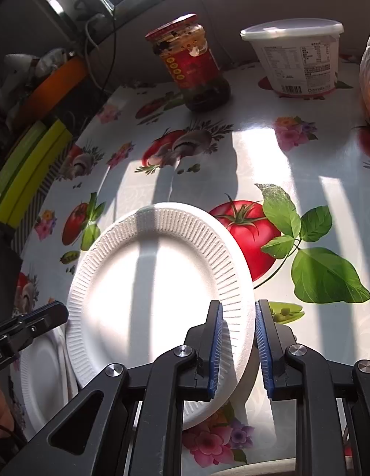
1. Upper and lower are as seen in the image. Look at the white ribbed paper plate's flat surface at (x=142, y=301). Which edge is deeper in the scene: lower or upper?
upper
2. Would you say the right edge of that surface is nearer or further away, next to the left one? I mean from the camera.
nearer
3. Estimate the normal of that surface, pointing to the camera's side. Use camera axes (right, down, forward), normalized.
(-0.47, -0.43, -0.77)
